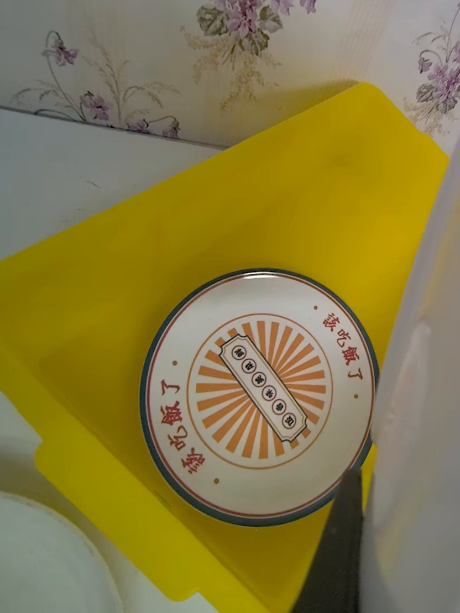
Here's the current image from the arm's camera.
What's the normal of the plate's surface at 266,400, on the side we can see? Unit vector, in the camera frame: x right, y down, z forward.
(0.15, -0.38, -0.91)
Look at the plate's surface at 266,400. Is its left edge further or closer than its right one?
closer
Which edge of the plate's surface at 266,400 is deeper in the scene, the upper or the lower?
upper
